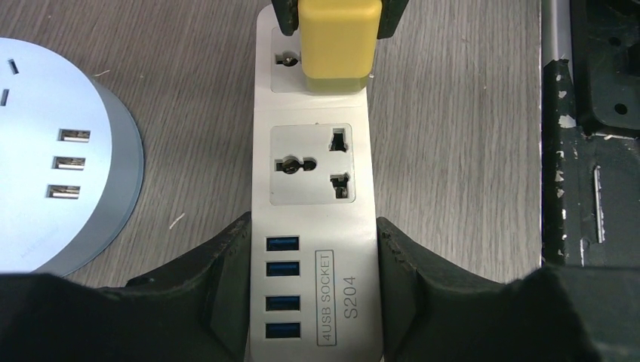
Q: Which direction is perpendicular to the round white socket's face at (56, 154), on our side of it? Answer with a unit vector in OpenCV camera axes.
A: [0.08, -0.19, -0.98]
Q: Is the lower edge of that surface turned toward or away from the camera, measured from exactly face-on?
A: Toward.
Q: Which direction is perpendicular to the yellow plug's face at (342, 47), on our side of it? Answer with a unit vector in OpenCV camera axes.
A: [0.03, 0.93, -0.37]
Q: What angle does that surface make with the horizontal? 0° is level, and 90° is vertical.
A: 83°.
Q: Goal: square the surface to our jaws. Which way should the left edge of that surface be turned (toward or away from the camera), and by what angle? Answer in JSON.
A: {"turn": "away", "degrees": 2}
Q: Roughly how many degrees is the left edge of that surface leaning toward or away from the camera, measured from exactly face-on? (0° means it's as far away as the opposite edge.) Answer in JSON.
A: {"direction": "toward", "degrees": 5}
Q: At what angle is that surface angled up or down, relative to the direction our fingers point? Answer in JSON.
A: {"direction": "down", "degrees": 19}
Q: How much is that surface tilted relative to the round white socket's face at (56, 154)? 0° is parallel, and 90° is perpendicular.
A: 79°.
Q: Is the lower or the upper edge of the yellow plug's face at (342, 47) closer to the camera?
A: Upper.
